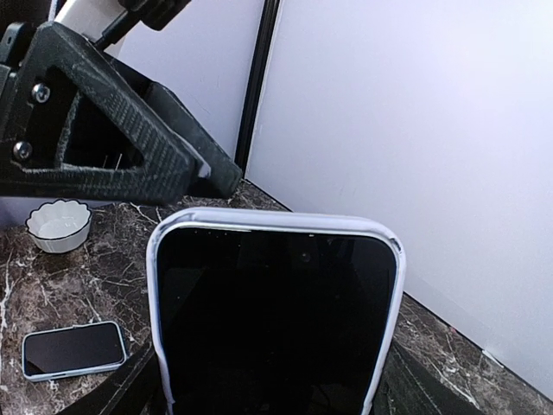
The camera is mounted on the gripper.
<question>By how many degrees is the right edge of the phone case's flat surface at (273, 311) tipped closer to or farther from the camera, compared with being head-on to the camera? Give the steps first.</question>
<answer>Normal (right, down, forward): [0.02, 0.12, -0.99]
Result: 0°</answer>
